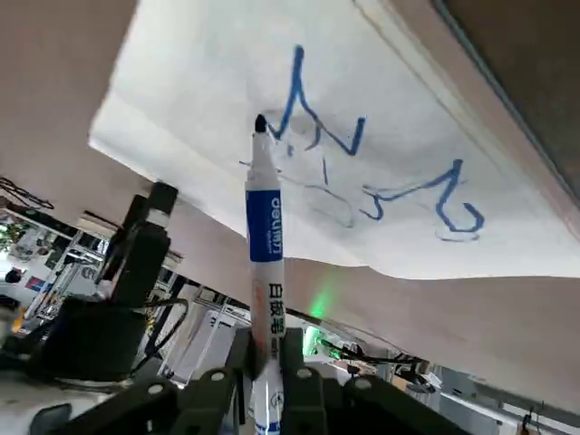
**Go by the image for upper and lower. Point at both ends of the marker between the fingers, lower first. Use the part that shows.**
<273, 433> and <261, 114>

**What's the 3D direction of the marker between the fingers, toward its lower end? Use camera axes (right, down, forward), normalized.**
(0.03, 1.00, 0.07)

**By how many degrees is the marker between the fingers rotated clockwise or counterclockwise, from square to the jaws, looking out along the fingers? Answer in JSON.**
{"direction": "counterclockwise", "degrees": 1}

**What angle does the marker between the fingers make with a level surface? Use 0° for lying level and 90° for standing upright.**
56 degrees.

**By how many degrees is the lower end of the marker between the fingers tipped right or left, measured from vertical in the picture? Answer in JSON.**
{"direction": "right", "degrees": 2}

